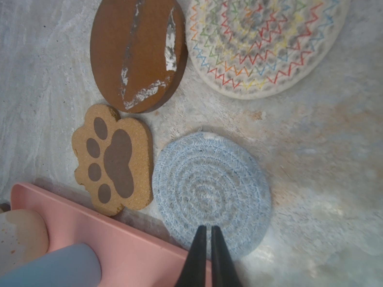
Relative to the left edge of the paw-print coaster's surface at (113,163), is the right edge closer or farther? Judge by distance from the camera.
closer

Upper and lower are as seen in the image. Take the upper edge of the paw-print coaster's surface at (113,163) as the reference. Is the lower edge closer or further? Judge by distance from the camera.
further

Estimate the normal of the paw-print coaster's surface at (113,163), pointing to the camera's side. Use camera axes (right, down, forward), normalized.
[-0.47, 0.10, -0.88]

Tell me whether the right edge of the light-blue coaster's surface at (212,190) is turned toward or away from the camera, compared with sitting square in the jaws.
toward

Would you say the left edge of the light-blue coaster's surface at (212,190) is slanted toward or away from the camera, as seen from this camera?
away

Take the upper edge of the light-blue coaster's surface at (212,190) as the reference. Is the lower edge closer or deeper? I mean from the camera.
deeper

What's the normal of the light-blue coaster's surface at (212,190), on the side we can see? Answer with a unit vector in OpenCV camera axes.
[-0.54, 0.09, -0.83]

